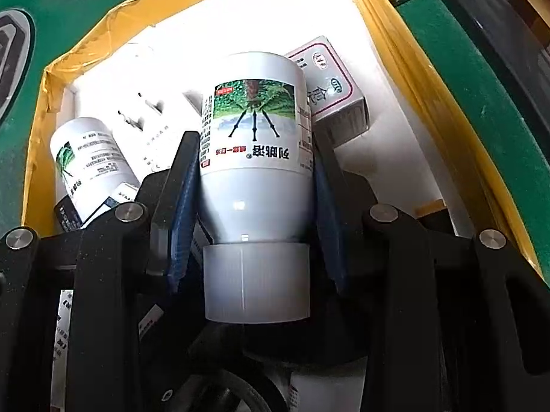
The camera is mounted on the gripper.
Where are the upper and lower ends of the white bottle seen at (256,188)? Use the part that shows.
(256,52) and (256,323)
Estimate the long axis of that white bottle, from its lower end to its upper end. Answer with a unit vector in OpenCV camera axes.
(-0.01, -1.00, 0.06)
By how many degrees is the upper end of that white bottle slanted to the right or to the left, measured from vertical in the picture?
0°
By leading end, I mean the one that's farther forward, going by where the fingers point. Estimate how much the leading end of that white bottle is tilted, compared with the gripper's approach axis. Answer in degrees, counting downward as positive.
-49
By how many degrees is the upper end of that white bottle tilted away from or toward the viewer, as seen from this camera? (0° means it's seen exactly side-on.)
7° away from the viewer
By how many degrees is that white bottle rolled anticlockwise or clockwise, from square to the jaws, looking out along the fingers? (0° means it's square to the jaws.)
0°
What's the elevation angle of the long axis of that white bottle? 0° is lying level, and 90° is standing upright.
9°
